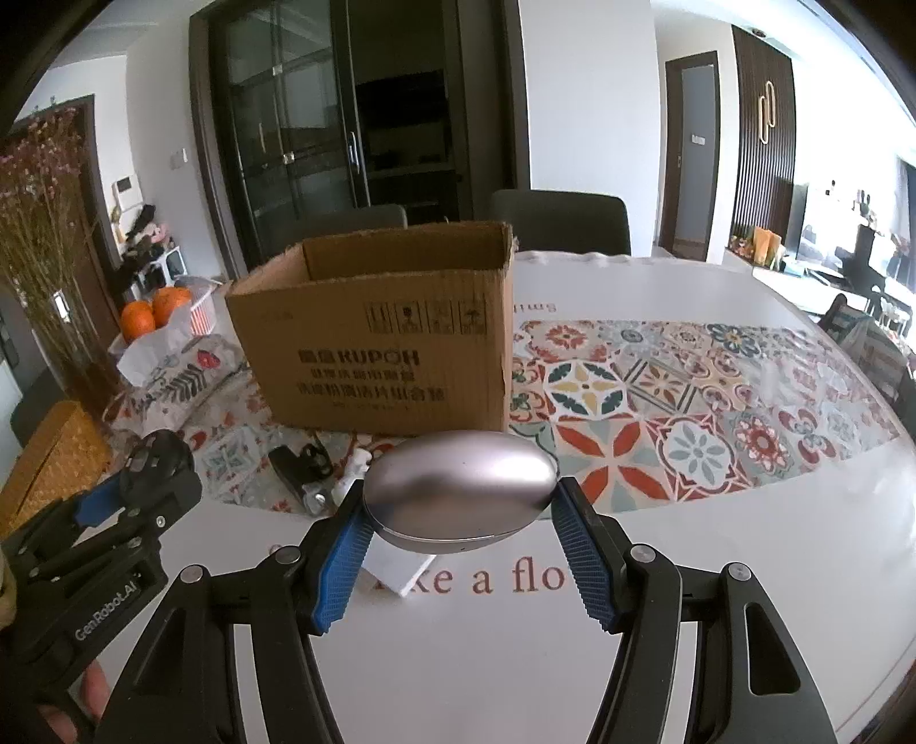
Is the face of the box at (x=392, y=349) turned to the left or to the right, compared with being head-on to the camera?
Left

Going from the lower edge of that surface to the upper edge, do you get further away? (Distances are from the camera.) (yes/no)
No

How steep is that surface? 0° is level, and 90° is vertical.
89 degrees

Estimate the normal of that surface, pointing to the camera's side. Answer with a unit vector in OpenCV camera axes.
(-0.15, 0.61, -0.78)

